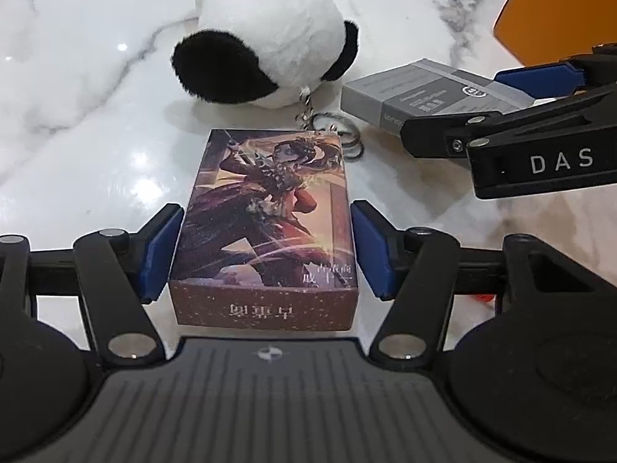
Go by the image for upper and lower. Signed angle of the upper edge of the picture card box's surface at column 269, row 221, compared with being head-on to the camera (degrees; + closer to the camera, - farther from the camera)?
-47
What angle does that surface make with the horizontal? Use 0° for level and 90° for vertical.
19°
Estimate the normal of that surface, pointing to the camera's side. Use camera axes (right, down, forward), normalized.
x=0.04, y=-0.71, z=-0.70
